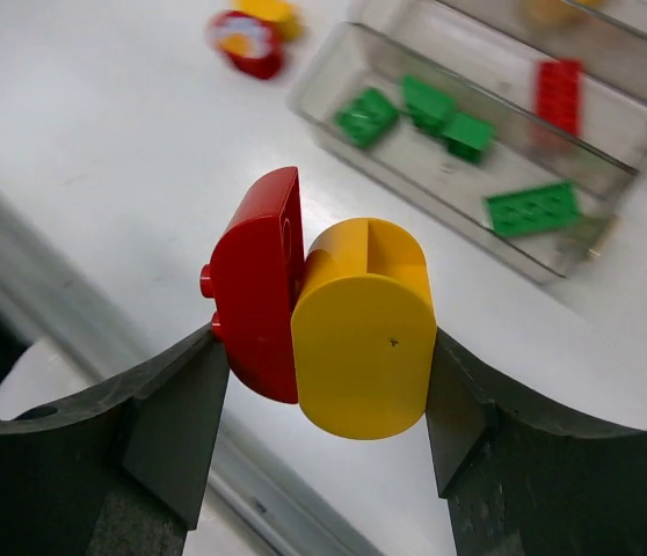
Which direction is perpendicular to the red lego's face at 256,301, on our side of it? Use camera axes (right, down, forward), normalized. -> [-0.13, 0.52, -0.84]
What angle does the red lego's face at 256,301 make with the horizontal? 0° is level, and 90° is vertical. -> 38°
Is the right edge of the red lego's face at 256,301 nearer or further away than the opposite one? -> nearer
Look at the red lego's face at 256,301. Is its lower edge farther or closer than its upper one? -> farther
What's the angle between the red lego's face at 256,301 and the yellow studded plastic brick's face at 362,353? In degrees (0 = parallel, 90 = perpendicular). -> 6°
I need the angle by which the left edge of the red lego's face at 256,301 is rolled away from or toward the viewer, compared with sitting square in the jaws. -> away from the viewer by 5°
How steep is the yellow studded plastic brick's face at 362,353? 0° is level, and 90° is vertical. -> 36°
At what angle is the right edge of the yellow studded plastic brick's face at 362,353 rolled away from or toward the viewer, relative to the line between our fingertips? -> 0°
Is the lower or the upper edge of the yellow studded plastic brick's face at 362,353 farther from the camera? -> the lower edge
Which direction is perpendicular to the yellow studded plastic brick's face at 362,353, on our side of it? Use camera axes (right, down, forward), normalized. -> [-0.05, 0.47, -0.88]
